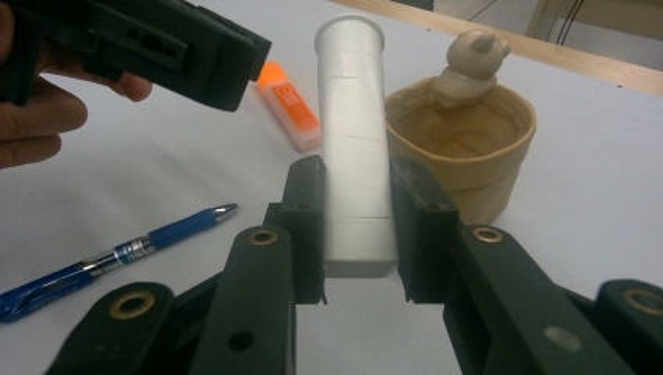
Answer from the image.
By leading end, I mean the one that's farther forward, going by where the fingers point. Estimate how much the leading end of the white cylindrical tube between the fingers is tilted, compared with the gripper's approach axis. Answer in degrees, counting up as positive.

47

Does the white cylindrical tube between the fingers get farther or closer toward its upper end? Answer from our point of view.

Farther

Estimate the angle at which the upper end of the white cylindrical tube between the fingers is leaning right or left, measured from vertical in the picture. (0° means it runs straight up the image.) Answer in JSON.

{"direction": "left", "degrees": 5}

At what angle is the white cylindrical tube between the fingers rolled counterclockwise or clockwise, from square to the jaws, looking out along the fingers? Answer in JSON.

{"direction": "counterclockwise", "degrees": 4}

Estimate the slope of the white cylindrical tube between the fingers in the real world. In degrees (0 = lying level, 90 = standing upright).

18 degrees

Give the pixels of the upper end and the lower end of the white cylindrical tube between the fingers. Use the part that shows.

[343, 14] and [367, 277]

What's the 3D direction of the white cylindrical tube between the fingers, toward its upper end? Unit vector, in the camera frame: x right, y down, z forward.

(-0.05, -0.91, 0.42)

